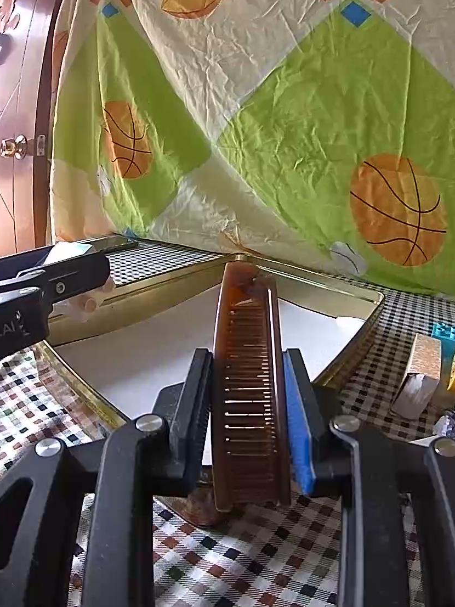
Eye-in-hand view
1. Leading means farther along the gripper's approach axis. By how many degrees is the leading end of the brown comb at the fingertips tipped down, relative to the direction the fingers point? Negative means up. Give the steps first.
Ends: upper column 244, row 261; lower column 253, row 510
Axis, lower to upper (right, down, forward): (0.00, -0.82, 0.57)
Fingers: (0.04, -0.35, 0.94)
Result: -35
